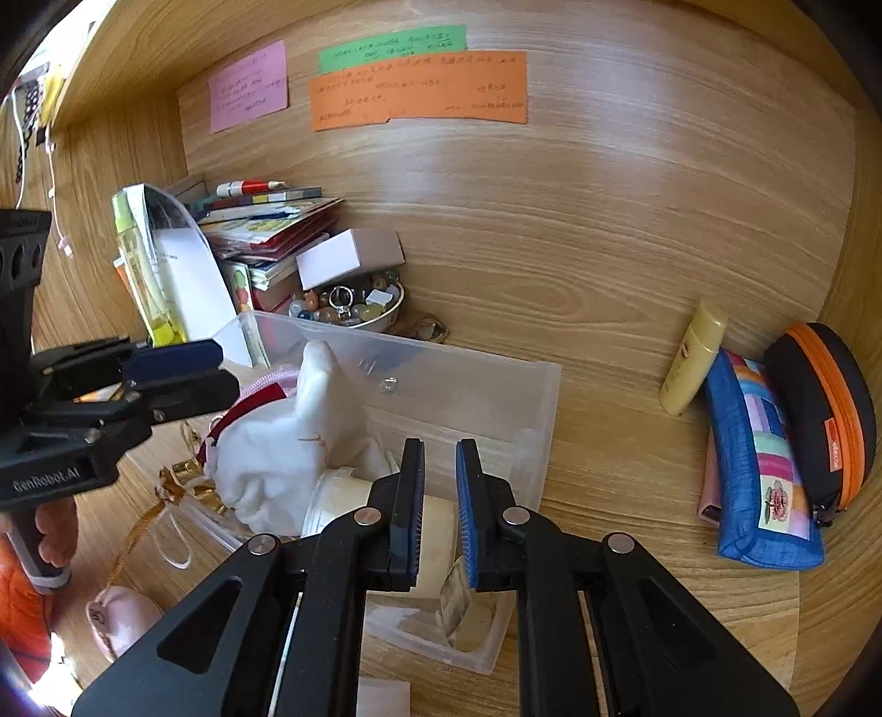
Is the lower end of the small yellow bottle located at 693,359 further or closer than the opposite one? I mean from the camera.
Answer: Further
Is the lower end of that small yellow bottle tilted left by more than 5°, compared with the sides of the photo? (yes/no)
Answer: Yes
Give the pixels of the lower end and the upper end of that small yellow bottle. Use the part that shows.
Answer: 665,411 and 716,306
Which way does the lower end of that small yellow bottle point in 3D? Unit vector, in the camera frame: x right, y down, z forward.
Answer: [0.02, 0.77, 0.64]
